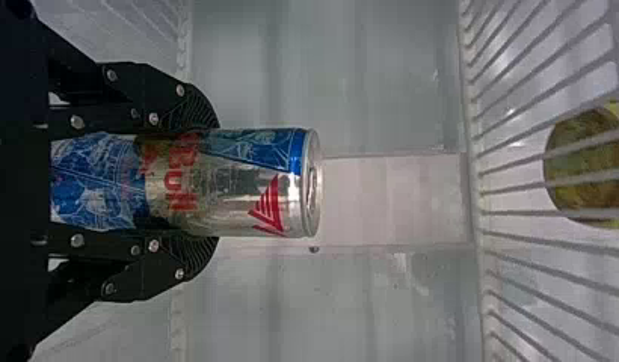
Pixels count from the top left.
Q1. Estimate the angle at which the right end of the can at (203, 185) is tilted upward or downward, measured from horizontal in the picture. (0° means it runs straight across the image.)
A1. 0 deg

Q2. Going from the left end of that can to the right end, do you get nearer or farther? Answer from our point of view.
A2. nearer

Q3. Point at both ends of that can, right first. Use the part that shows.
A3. (322, 185) and (51, 184)

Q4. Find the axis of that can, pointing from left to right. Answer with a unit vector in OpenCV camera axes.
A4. x=0.99, y=0.00, z=-0.14

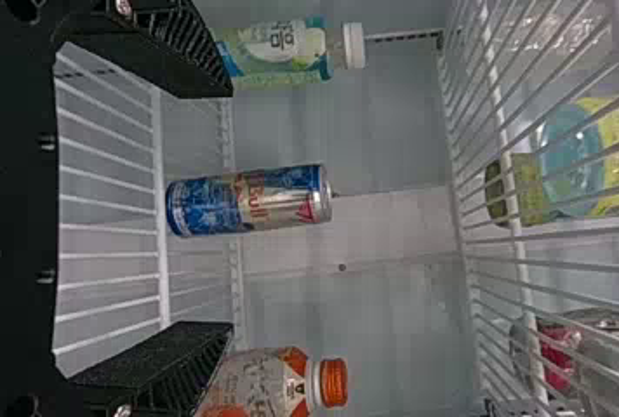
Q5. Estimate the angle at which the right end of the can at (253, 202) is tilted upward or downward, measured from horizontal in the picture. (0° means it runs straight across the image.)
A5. 7 deg up

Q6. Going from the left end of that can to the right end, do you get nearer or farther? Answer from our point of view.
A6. nearer

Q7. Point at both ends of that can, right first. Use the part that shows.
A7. (331, 192) and (166, 213)

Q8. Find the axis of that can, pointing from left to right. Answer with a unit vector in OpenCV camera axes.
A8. x=0.98, y=-0.12, z=-0.18

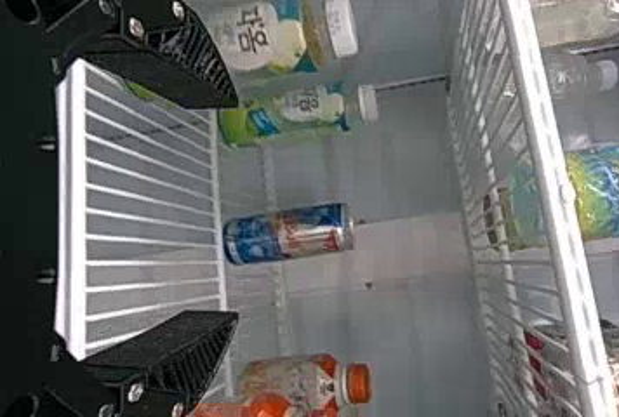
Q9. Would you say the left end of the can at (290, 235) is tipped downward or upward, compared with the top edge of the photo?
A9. down

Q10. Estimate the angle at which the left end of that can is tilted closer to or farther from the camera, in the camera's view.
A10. 21 deg farther

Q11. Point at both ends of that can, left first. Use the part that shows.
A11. (224, 247) and (352, 223)

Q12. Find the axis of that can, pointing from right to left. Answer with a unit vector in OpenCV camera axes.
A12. x=-0.94, y=0.19, z=0.29

